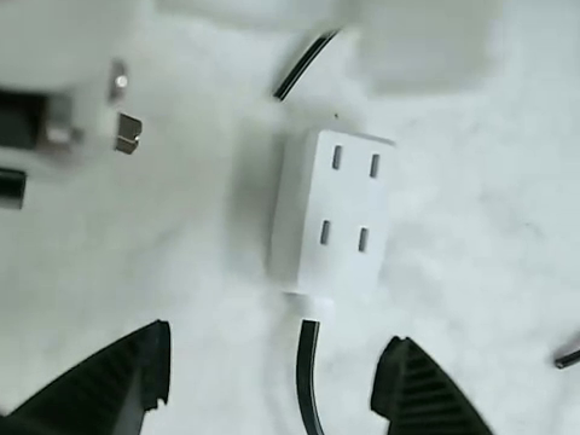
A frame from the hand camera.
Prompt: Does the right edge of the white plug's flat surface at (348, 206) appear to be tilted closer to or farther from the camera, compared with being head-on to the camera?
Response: Farther

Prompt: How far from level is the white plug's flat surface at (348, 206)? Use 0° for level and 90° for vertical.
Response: 3 deg

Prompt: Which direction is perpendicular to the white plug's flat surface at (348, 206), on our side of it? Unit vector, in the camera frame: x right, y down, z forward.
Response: [0.46, 0.05, -0.89]

